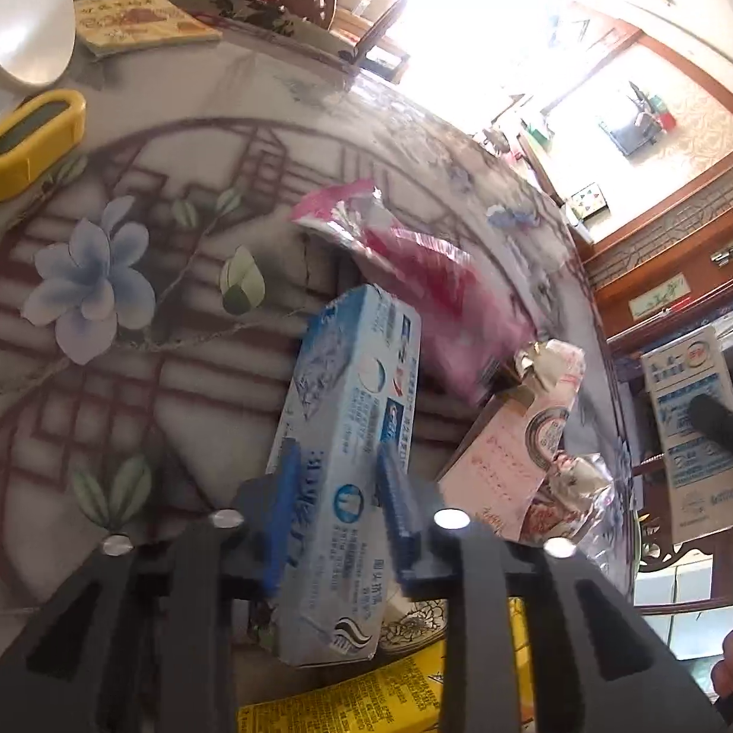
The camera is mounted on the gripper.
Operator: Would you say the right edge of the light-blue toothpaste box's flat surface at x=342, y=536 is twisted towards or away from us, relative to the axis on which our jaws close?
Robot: away from us
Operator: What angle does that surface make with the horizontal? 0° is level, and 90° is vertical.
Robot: 7 deg
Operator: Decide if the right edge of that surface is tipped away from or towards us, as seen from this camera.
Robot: away from us
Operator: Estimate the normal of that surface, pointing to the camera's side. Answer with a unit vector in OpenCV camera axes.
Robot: x=0.63, y=-0.32, z=-0.71
